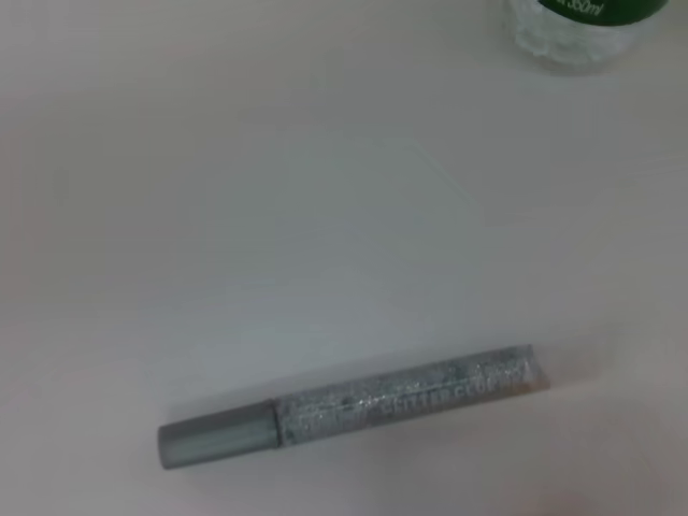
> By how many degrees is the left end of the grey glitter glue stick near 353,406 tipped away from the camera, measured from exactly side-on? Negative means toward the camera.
-8
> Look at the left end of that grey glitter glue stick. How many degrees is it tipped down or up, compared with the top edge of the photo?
Down by 13°.
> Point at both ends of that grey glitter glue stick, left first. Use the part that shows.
159,452 and 543,362
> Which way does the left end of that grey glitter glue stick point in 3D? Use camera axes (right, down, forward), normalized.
(-0.97, 0.19, -0.16)
